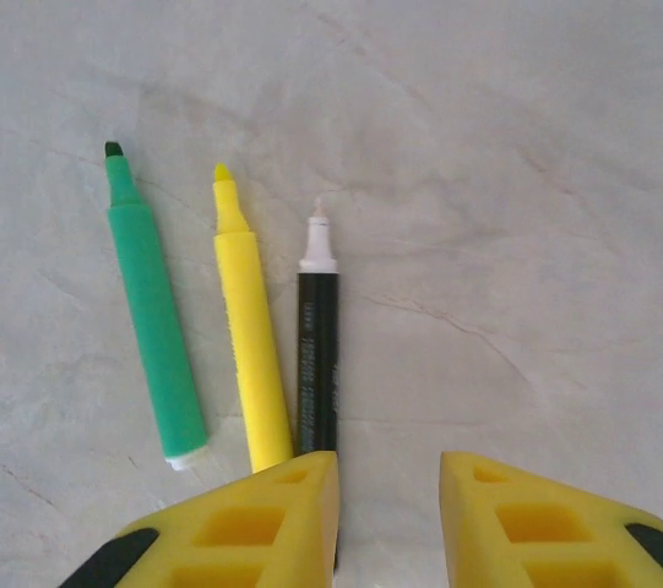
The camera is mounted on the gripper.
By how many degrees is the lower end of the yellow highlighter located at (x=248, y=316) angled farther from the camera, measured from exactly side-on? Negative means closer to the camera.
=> -3
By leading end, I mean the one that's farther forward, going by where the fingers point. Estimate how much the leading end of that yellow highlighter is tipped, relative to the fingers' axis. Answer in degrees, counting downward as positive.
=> -62
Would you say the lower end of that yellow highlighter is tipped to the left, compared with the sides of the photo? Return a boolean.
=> False
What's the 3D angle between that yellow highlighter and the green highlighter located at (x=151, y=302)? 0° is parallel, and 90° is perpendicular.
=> 4 deg.
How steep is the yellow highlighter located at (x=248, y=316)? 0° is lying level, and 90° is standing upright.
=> 1 deg.
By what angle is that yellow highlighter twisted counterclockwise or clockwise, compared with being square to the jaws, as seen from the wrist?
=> 12 deg counterclockwise.
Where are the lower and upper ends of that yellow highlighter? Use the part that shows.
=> (x=276, y=467) and (x=220, y=164)
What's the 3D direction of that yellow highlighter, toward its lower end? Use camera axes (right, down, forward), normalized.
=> (0.18, 0.98, -0.05)
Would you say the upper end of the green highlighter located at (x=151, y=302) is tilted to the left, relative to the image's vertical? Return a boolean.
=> True
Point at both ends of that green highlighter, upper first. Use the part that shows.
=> (x=113, y=142) and (x=189, y=455)
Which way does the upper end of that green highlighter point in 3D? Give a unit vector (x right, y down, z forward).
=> (-0.25, -0.97, 0.06)
